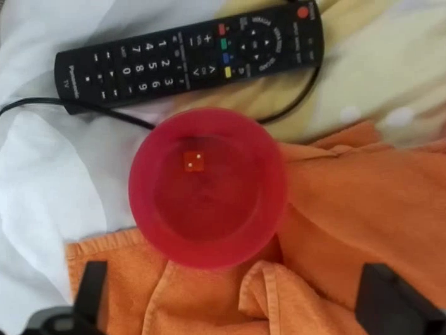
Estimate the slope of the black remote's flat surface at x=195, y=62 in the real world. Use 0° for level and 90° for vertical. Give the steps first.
Normal (right, down, forward): [0.09, 0.09, -0.99]
Up: [0.11, -0.04, -0.99]
Result: 8 deg
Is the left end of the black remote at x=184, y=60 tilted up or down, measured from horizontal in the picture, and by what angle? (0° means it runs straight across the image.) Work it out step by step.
Ends: left x=55, y=85; right x=323, y=33
Result: 11 deg down
